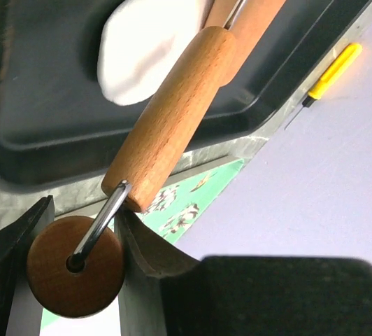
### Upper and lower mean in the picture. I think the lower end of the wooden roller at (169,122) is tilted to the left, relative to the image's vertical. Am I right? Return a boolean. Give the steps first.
Ends: lower (120,202); upper (225,29)
Result: true

